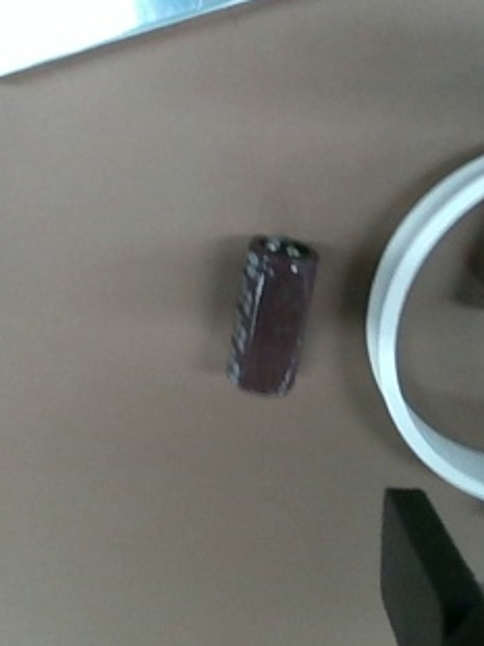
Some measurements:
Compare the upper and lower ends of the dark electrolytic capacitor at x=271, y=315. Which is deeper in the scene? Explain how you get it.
Ends: upper x=287, y=238; lower x=254, y=392
Axis, lower to upper (right, down, forward): (0.18, -0.90, -0.39)
Result: lower
